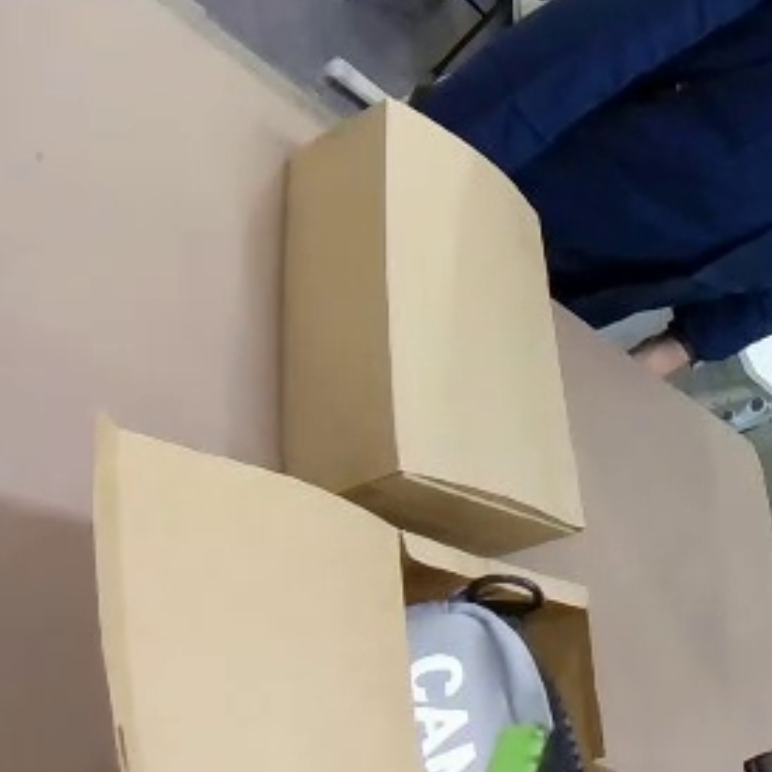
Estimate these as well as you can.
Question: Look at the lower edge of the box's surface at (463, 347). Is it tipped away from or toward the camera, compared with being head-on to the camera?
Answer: Toward the camera

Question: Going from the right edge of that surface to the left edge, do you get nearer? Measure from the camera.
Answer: Yes

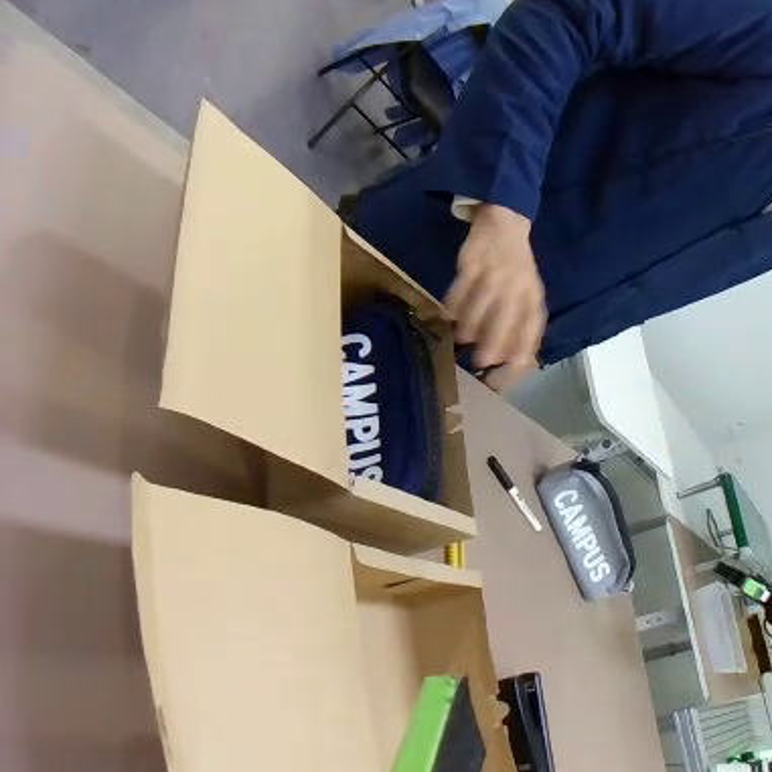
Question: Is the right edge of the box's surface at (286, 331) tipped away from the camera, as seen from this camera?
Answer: Yes

